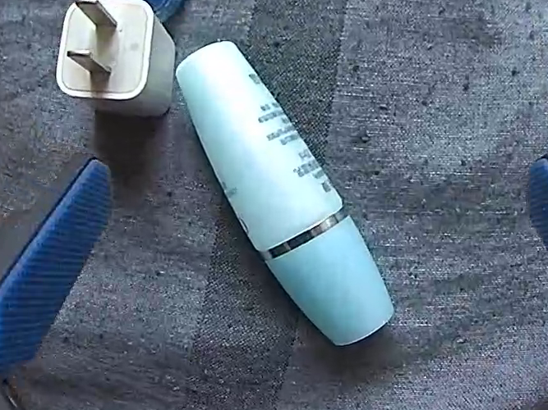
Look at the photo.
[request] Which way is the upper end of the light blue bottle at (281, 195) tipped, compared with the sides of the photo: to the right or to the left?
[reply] left
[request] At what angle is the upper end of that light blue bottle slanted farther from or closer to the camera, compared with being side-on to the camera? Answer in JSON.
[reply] {"direction": "none", "degrees": 0}
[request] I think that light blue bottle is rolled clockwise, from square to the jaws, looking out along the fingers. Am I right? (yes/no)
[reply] no
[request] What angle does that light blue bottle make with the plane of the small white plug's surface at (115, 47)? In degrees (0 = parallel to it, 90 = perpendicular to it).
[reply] 0 deg
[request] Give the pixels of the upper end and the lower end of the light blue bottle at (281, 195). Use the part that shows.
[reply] (205, 46) and (365, 338)
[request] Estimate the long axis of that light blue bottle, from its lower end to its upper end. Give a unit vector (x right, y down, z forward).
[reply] x=-0.47, y=-0.88, z=-0.02
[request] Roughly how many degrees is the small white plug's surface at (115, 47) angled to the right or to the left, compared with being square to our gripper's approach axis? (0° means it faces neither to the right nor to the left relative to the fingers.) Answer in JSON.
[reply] {"direction": "right", "degrees": 4}
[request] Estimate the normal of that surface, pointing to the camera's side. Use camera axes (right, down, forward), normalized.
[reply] x=-0.03, y=0.04, z=-1.00
